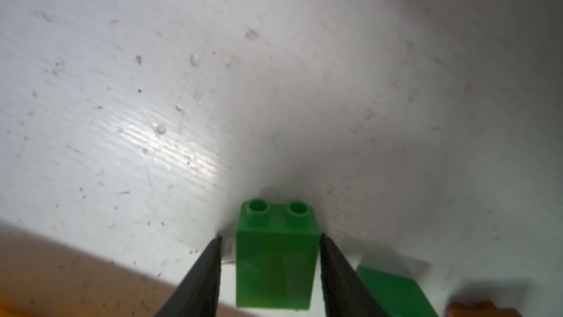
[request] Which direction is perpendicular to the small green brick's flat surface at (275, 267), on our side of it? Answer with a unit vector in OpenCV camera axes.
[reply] [0.06, 0.38, -0.92]
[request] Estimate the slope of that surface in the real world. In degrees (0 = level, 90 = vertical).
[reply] 2°
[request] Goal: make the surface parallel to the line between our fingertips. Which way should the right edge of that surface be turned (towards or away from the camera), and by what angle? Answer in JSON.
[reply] {"turn": "none", "degrees": 0}
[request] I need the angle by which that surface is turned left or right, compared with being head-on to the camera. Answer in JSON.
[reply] {"direction": "right", "degrees": 2}
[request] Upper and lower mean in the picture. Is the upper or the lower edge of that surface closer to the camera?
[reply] Upper
